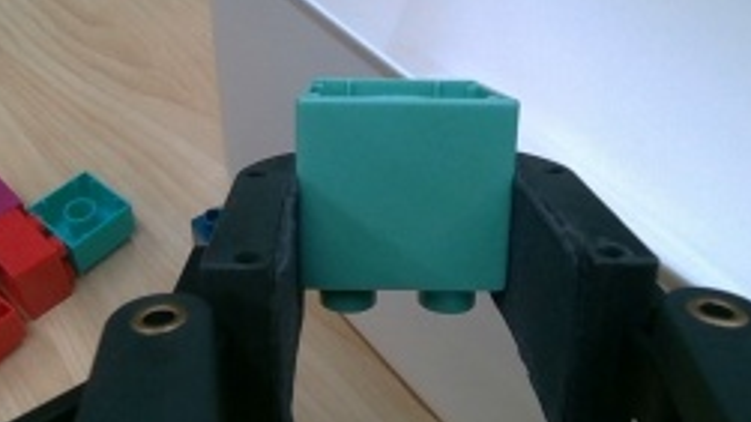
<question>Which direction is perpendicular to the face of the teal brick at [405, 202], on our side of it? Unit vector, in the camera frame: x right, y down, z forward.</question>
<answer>x=0.02, y=0.26, z=-0.97</answer>
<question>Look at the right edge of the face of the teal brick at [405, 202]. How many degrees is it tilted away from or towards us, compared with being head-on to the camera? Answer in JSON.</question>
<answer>{"direction": "away", "degrees": 4}</answer>
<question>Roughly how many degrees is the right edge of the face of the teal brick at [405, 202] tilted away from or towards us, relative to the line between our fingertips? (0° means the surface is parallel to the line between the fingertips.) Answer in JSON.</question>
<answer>{"direction": "towards", "degrees": 2}</answer>
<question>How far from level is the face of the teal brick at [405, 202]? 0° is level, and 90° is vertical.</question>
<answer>55 degrees</answer>
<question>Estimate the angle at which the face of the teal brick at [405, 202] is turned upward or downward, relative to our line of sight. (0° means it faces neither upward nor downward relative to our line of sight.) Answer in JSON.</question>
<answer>{"direction": "down", "degrees": 14}</answer>
